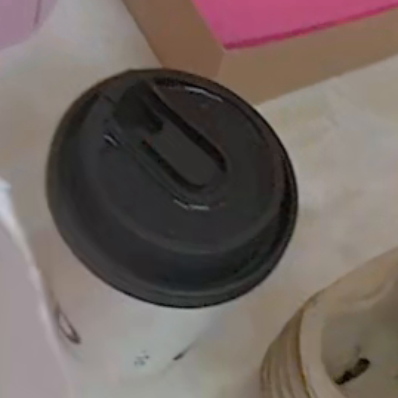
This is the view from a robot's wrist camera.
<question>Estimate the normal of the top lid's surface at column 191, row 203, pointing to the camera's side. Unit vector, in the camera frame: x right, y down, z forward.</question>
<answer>[0.26, -0.51, -0.82]</answer>
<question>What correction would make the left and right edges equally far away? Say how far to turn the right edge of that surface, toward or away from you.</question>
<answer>Turn it toward me by 17°.</answer>
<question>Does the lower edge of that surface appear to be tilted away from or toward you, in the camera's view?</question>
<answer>Toward me.</answer>
